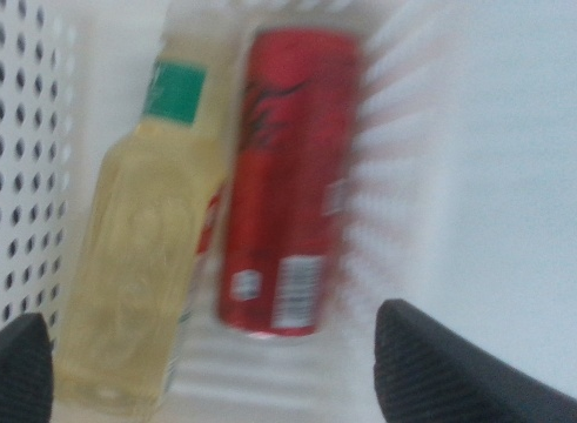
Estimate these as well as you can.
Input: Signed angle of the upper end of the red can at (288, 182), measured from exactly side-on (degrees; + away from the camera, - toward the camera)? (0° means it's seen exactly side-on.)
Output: -6
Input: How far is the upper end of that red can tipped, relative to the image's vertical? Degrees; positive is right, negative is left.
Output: 6
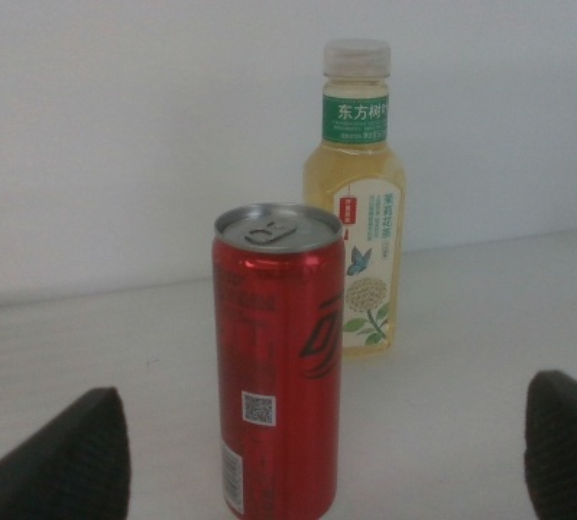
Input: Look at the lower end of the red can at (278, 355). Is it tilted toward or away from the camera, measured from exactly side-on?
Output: away
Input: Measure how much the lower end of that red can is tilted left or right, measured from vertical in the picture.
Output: right by 2 degrees
